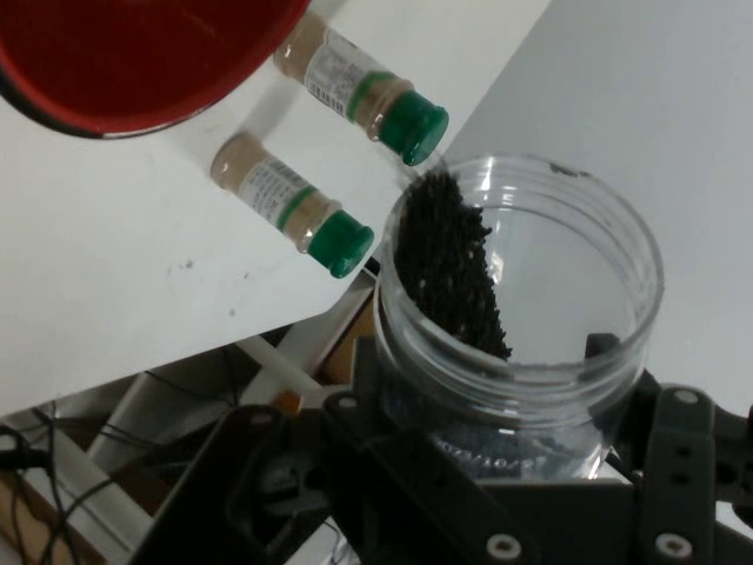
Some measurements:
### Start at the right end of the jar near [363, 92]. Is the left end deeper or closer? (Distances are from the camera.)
Deeper.

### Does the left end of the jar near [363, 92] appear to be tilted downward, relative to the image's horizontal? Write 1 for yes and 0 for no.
0

